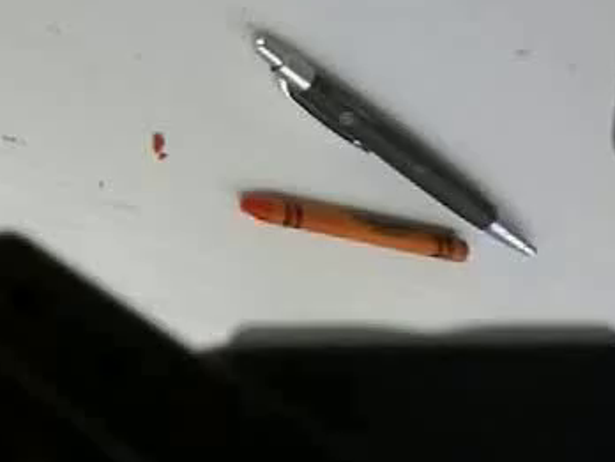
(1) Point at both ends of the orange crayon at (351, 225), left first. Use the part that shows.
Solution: (239, 201) and (468, 249)
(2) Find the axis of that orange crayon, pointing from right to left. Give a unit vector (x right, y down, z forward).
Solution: (-0.88, -0.16, -0.46)
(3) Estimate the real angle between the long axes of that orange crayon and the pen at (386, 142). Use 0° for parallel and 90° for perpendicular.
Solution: 21 degrees.
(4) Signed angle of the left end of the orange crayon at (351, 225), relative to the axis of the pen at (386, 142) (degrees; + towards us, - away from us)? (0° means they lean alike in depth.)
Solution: -3
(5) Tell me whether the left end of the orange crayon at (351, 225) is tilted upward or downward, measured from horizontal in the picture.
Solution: Up.
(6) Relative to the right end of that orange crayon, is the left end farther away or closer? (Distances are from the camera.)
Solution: Closer.
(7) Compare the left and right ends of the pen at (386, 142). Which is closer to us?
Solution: Left.
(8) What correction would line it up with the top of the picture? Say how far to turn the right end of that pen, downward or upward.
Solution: Turn it up by 36 degrees.
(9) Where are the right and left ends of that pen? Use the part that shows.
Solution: (535, 251) and (249, 41)
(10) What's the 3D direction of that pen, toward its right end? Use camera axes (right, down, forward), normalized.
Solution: (0.71, 0.48, 0.51)
